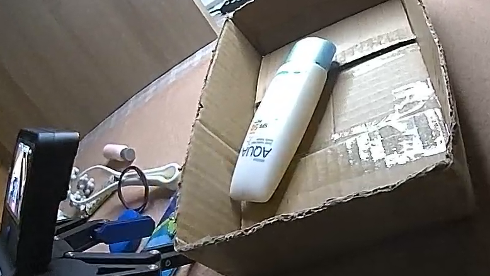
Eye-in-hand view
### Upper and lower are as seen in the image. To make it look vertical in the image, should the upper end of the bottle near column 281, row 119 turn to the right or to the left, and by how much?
turn it 25 degrees to the left

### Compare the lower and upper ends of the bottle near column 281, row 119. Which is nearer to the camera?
the lower end

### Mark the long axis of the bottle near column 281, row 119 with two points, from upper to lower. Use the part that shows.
column 322, row 36 and column 245, row 204

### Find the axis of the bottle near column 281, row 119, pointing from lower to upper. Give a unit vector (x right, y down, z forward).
x=0.40, y=-0.85, z=0.36

